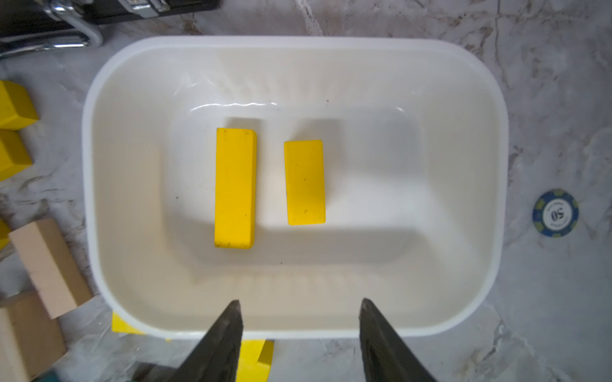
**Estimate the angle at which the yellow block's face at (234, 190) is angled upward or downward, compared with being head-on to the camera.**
Downward by 4 degrees.

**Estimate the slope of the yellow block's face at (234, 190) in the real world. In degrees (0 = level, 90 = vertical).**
2 degrees.

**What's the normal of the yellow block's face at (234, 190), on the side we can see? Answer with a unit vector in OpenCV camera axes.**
x=0.03, y=0.06, z=-1.00

